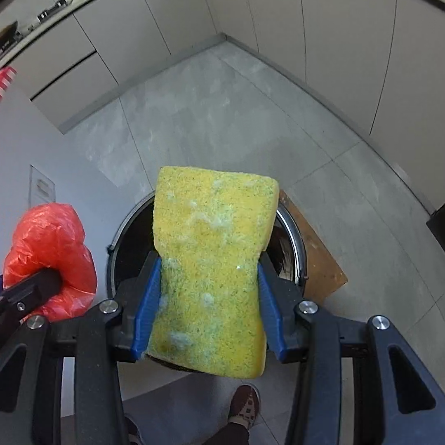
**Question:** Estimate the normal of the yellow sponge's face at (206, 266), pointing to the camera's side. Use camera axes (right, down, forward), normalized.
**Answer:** x=-0.07, y=-0.32, z=-0.94

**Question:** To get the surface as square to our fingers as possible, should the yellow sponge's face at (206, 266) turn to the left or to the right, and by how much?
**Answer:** Turn it to the right by 10 degrees

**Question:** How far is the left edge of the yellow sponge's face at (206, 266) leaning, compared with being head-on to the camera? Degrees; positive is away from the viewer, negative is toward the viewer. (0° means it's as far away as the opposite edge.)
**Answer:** 7

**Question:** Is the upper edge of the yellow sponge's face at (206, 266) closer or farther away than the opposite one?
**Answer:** Farther away

